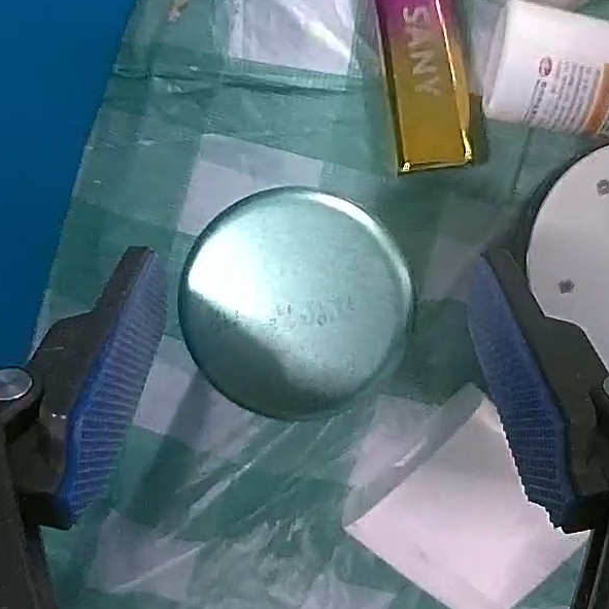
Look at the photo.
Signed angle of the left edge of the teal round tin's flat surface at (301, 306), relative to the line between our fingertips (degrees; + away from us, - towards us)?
6
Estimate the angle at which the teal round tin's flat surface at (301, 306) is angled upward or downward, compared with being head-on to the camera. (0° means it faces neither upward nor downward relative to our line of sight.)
4° down
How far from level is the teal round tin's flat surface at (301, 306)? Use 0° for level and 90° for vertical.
1°
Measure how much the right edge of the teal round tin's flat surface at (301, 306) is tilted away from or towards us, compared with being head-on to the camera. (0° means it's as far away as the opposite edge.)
7° towards
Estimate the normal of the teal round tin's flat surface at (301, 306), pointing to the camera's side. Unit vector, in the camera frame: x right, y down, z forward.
[-0.11, 0.06, -0.99]
